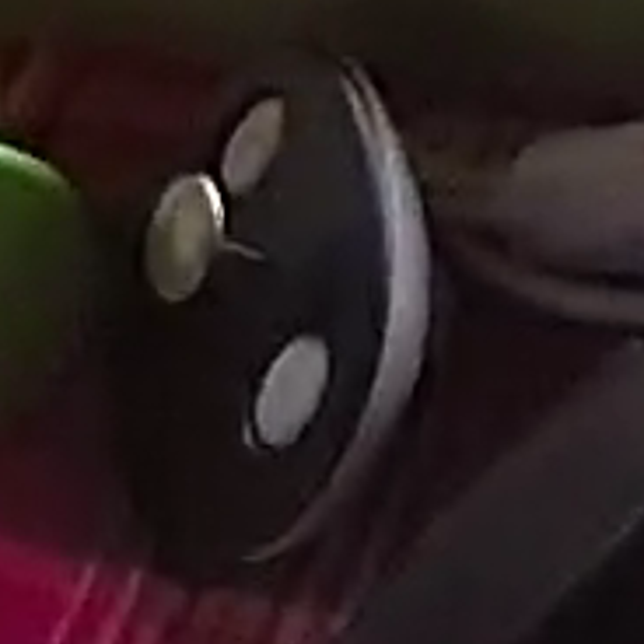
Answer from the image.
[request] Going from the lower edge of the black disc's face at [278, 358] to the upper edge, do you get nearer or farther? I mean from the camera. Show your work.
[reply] Normal (right, down, forward): x=-0.72, y=-0.26, z=-0.65
Result: Farther
